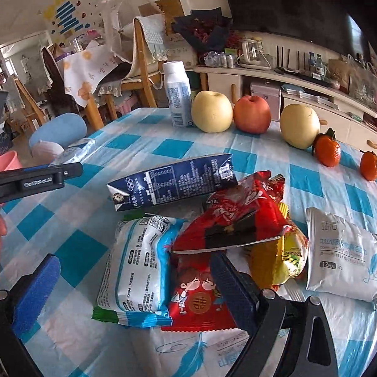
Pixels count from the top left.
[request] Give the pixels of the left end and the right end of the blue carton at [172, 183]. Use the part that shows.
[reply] [110, 198] and [235, 169]
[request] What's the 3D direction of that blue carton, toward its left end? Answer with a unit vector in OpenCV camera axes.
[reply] [-0.96, 0.23, -0.18]
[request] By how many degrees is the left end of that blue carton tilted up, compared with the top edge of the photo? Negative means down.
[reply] -13
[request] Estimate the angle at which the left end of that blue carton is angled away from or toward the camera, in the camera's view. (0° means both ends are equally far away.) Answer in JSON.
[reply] {"direction": "toward", "degrees": 7}
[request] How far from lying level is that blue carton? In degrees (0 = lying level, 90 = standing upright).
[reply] 0°
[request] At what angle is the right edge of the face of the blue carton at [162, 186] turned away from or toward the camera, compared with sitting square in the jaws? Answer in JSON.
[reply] {"direction": "toward", "degrees": 1}
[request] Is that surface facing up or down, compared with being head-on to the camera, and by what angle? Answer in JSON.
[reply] {"direction": "down", "degrees": 14}
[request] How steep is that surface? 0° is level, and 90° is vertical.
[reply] 64°
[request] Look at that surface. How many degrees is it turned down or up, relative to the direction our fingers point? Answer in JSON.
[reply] {"direction": "down", "degrees": 4}
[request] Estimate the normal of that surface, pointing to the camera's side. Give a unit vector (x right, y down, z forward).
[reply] [0.25, 0.25, -0.93]
